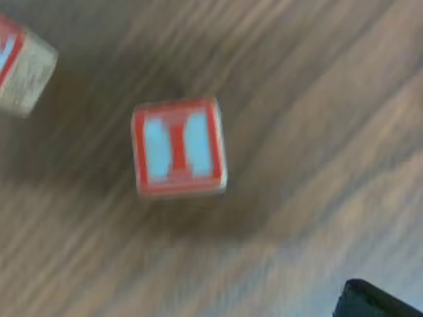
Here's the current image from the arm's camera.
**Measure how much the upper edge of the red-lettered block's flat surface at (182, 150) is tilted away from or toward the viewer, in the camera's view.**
3 degrees away

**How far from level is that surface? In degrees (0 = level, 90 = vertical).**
4 degrees

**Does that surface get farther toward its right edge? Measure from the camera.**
no

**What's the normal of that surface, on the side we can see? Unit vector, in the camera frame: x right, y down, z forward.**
x=-0.09, y=-0.03, z=-1.00

